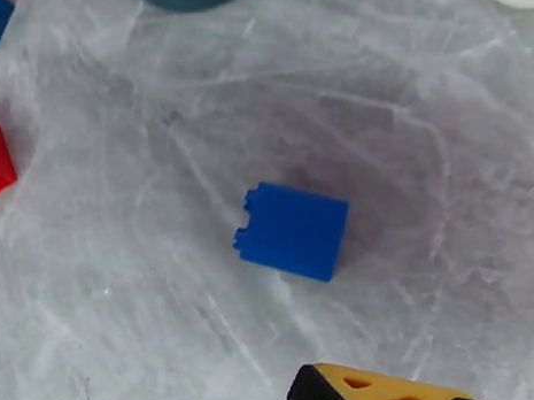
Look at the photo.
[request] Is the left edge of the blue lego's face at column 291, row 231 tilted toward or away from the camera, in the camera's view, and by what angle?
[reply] Away by 3°.
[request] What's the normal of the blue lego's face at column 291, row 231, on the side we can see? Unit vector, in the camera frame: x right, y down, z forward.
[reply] x=-0.10, y=-0.15, z=-0.98
